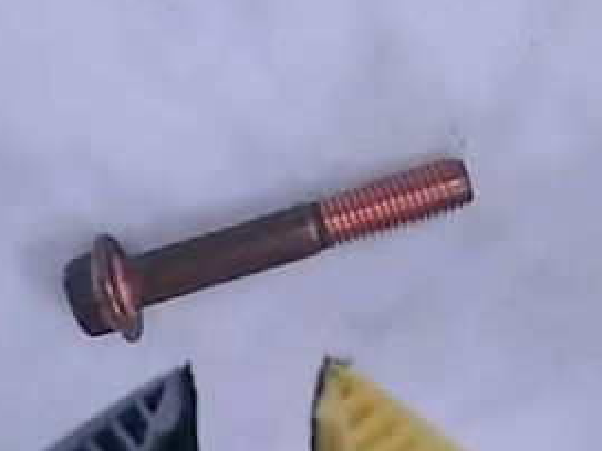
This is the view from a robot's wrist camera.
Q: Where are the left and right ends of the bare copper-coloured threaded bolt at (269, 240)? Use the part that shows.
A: (69, 305) and (469, 176)
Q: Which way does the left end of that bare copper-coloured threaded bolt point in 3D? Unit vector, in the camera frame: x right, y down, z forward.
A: (-0.95, 0.31, 0.05)
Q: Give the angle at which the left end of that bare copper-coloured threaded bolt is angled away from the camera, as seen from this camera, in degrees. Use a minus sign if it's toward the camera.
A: 5
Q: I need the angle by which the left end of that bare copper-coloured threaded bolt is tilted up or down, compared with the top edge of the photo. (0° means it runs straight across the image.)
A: down by 18°
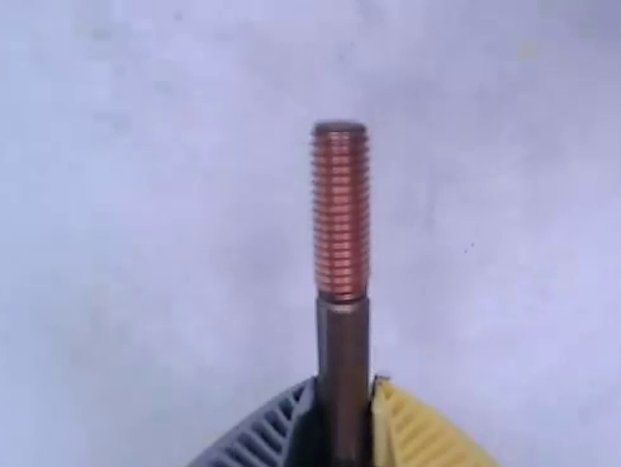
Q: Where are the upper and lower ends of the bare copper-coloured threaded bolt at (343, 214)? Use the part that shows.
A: (340, 122) and (345, 301)
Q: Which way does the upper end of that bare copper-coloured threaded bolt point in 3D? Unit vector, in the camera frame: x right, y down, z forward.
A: (-0.04, -0.99, -0.15)
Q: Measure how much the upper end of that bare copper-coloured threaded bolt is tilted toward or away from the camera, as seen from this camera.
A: toward the camera by 7°
